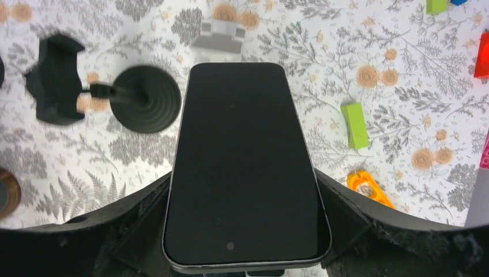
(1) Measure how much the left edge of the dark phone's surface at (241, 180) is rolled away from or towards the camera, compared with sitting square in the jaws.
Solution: Towards by 2 degrees.
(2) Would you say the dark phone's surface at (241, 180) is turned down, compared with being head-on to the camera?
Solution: Nope.
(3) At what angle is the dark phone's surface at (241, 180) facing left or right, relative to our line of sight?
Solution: 0 degrees.
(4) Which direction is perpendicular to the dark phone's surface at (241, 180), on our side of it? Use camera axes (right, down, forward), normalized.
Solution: (0.02, -0.66, -0.75)
